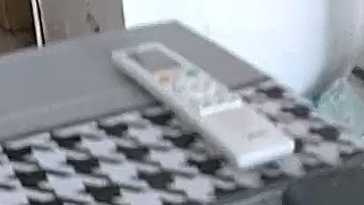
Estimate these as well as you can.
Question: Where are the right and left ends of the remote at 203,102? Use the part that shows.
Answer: 282,168 and 120,42

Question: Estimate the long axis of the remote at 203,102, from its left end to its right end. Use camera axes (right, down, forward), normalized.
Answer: (0.51, 0.39, -0.77)

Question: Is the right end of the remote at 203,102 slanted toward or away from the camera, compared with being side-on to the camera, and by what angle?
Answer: 50° toward

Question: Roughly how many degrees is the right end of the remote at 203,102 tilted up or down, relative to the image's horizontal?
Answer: 38° down

